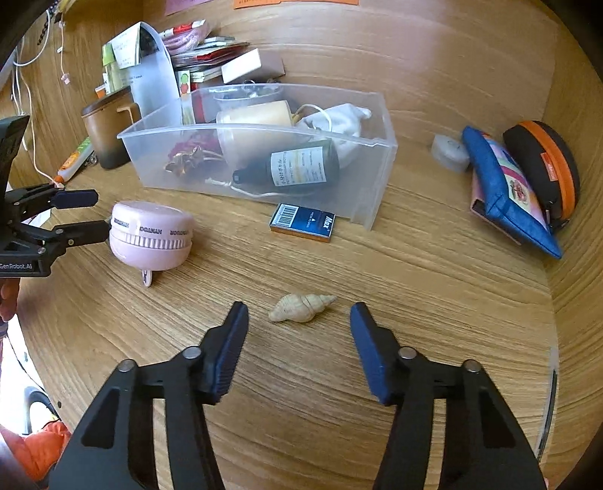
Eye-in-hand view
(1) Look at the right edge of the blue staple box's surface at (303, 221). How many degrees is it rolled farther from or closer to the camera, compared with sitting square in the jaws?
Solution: 0°
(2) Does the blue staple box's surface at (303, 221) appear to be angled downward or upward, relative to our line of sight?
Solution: upward
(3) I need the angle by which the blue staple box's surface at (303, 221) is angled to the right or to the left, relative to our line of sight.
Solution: 2° to the right
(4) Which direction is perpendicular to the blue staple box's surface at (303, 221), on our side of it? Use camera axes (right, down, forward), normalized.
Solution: [0.02, -0.62, -0.79]
